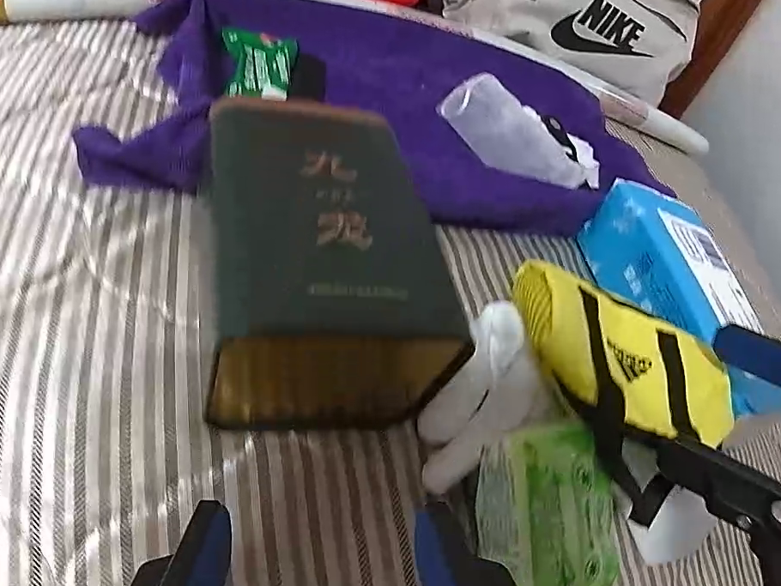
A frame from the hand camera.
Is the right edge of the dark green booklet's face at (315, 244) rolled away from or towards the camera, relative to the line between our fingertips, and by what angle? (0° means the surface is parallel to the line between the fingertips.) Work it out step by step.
Normal (right, down, forward): (0.35, -0.61, -0.71)
Line between the fingertips: (0.99, 0.02, 0.14)
Result: 13° away.

